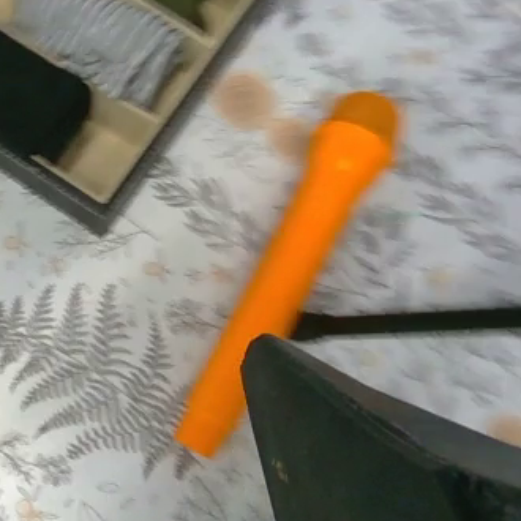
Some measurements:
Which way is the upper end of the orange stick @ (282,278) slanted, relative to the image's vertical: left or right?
right
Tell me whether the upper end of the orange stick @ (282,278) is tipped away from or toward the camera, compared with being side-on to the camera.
away
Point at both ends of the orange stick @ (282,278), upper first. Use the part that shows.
(385,97) and (185,446)
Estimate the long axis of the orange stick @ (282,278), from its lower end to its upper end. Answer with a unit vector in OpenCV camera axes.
[0.47, -0.85, 0.23]
